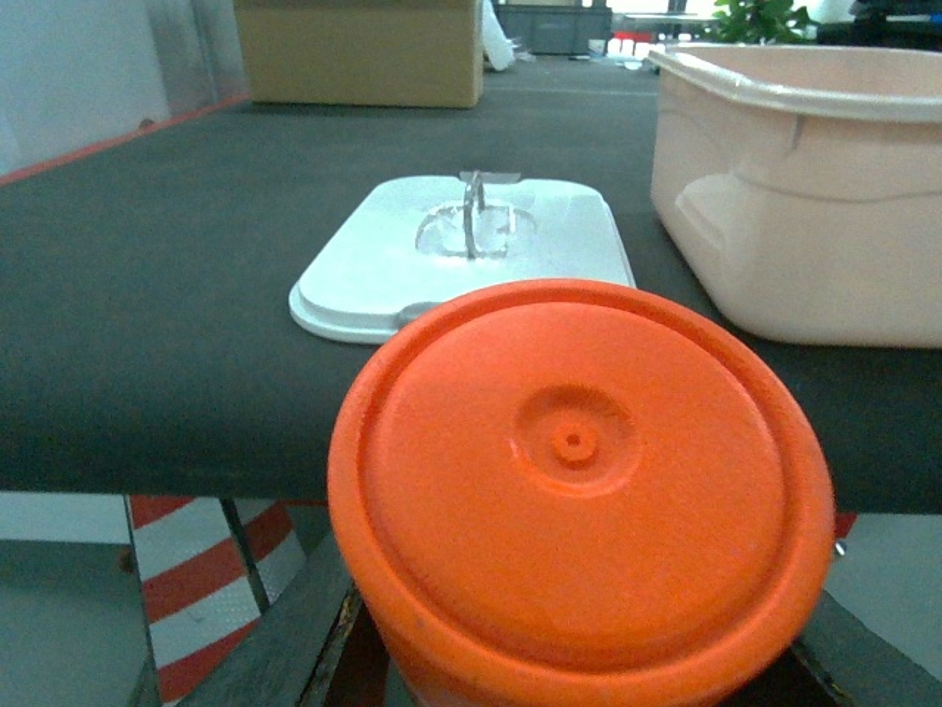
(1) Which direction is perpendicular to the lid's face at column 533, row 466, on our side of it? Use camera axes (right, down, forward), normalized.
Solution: (-0.01, -0.36, -0.93)
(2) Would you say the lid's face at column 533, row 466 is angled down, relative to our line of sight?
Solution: no
